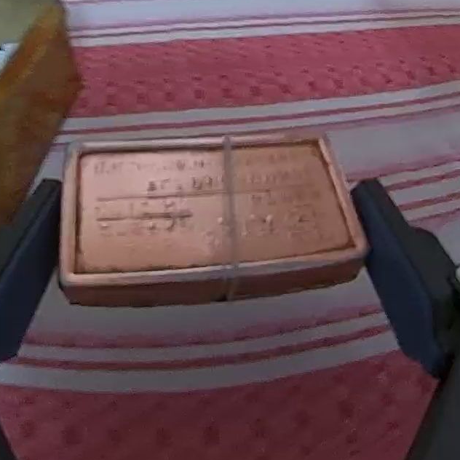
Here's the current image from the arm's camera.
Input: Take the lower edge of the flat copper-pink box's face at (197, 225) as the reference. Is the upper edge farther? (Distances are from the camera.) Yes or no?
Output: Yes.
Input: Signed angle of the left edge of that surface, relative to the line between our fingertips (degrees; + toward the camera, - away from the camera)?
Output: 3
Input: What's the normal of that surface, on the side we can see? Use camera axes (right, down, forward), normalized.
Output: (0.10, -0.48, -0.87)
